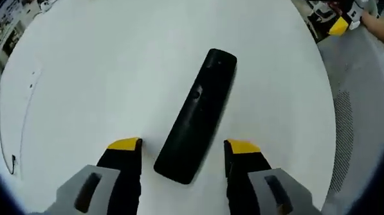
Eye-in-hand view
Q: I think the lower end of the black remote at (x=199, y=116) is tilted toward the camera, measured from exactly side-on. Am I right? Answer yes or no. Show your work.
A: Ends: lower (x=171, y=179); upper (x=223, y=51)
Axis, upper to lower (right, down, forward): (-0.37, 0.89, -0.26)
Result: yes
